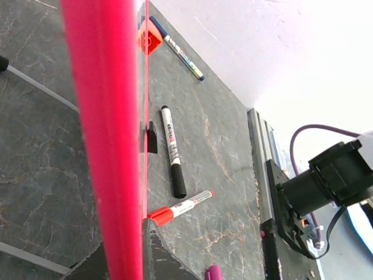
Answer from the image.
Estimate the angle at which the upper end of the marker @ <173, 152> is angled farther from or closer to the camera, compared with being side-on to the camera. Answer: Farther by 43°
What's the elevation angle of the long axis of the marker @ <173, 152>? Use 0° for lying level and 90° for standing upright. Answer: 1°
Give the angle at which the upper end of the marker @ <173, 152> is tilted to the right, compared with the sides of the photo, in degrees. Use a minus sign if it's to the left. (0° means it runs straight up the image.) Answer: -9
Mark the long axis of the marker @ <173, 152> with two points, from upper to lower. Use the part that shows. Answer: <165, 105> and <180, 198>
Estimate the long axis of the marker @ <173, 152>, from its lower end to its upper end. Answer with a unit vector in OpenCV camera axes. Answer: x=-0.15, y=-0.71, z=0.69
